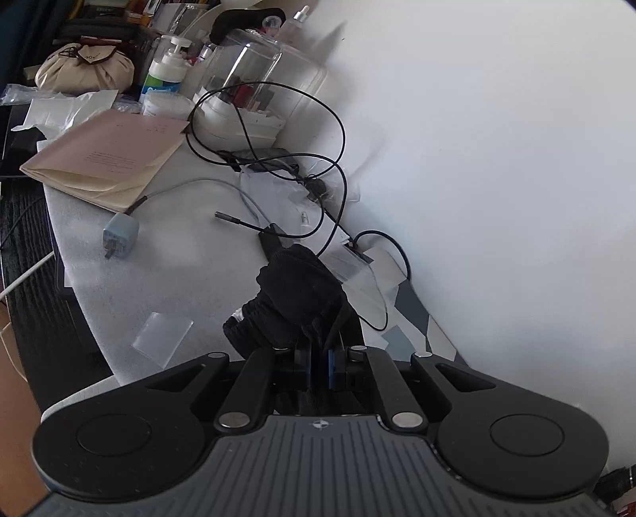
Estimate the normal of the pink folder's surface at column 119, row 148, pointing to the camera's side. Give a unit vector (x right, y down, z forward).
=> x=0.39, y=-0.73, z=-0.56
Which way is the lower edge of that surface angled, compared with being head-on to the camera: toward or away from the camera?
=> toward
